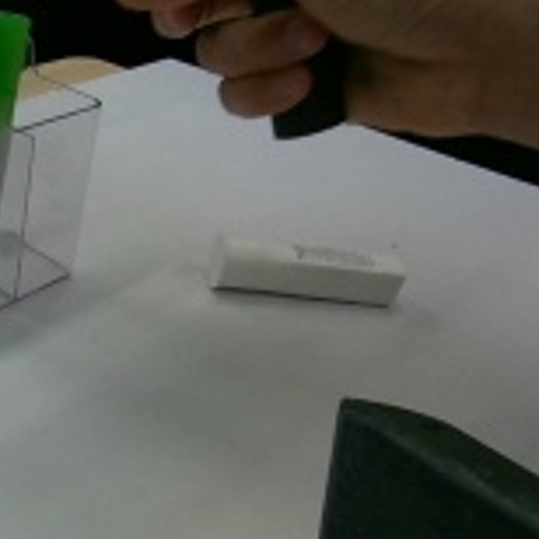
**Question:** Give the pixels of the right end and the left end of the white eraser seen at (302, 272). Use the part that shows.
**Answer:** (404, 282) and (209, 263)

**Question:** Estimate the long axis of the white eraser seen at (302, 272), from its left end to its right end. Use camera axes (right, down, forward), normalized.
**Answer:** x=0.94, y=0.12, z=0.31

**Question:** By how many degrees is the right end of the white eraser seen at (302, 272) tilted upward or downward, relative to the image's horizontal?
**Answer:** 6° downward.

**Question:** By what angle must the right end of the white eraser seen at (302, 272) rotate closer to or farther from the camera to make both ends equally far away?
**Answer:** Turn it 21° closer to the camera.

